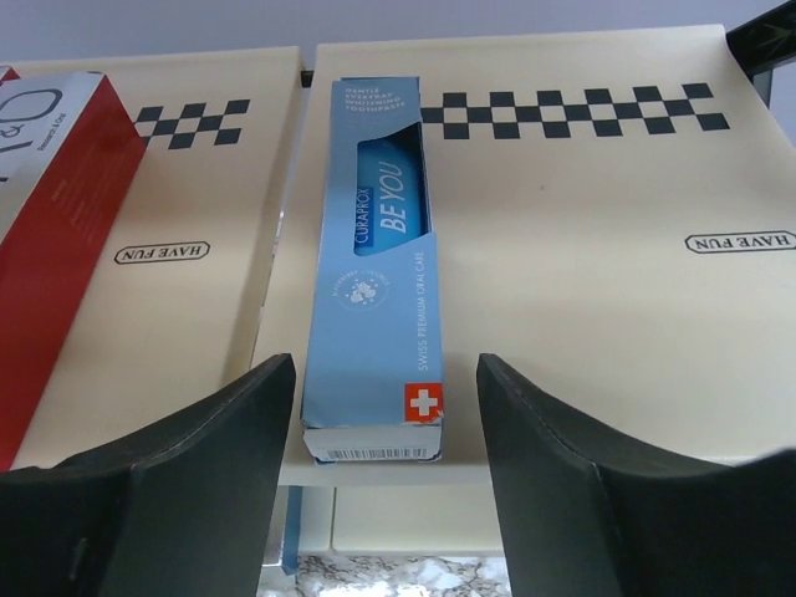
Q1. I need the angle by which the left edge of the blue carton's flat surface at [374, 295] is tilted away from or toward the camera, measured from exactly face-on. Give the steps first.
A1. Normal (right, down, forward): x=-0.07, y=-0.60, z=-0.80
Result: 8 degrees away

